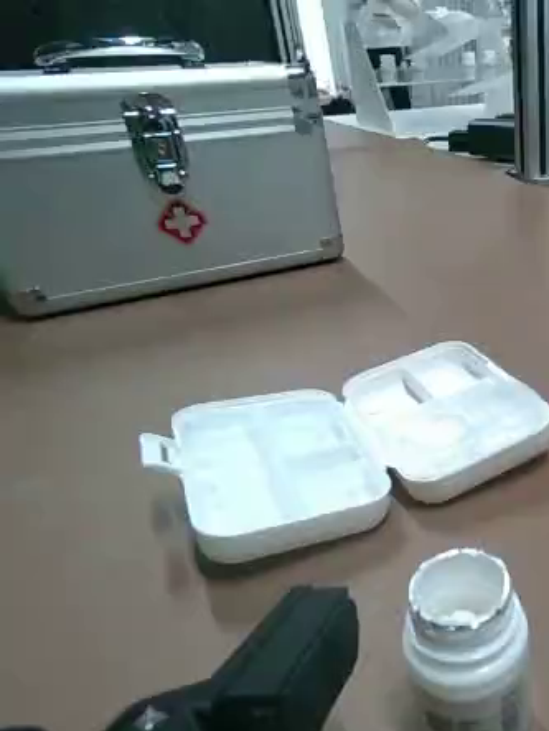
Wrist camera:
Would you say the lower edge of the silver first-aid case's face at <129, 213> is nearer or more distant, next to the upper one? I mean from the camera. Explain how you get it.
Normal (right, down, forward): (0.22, 0.37, -0.90)
Result: More distant

